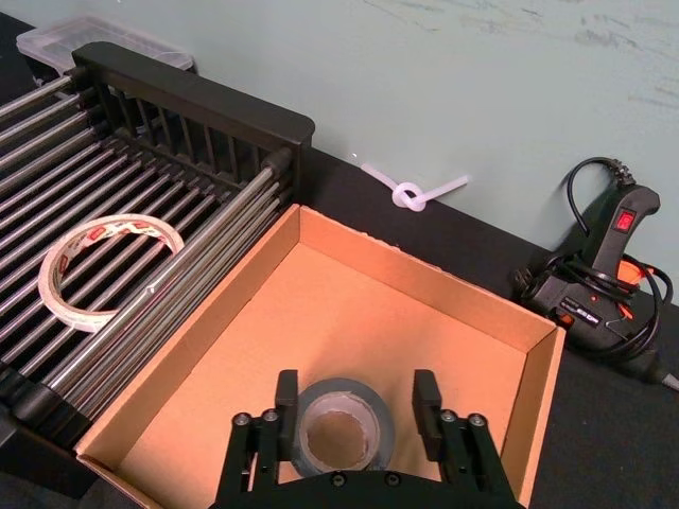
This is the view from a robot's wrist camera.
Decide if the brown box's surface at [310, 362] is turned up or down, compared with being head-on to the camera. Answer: Up
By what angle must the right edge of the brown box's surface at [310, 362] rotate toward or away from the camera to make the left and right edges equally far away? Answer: Turn it toward the camera by 1 degree
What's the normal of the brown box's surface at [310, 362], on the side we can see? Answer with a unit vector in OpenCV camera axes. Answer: x=0.07, y=-0.63, z=-0.77
